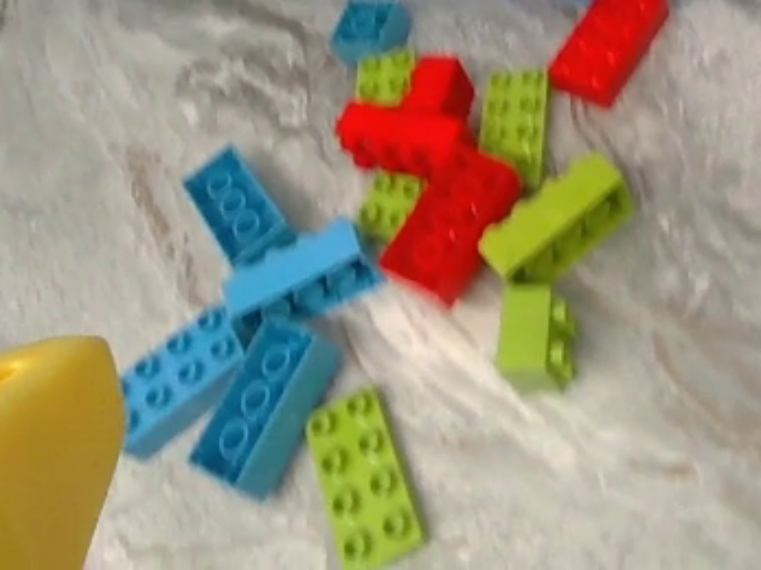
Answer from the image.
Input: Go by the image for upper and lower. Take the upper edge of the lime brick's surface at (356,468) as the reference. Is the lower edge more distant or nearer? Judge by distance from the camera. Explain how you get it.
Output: Normal (right, down, forward): x=-0.35, y=-0.40, z=-0.84
Result: nearer
